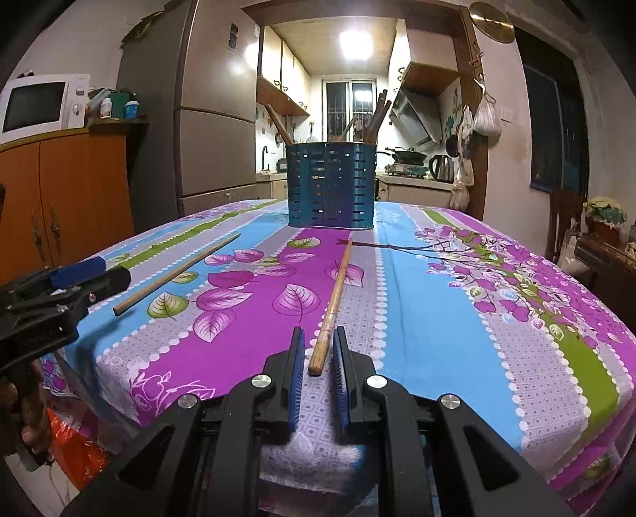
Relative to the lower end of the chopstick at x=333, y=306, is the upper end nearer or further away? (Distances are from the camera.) Further away
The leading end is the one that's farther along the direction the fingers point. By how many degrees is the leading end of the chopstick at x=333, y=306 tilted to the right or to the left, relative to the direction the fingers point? 12° to the right
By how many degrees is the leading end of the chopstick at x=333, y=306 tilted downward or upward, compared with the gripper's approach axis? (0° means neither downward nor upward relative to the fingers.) 8° upward
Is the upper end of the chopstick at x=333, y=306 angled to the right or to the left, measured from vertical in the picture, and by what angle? 15° to the right
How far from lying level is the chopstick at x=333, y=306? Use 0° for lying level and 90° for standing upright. 0°
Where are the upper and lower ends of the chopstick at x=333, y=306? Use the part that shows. x=351, y=236 and x=313, y=376
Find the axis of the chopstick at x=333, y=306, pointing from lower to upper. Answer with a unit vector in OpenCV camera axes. (0.19, -0.34, 0.92)
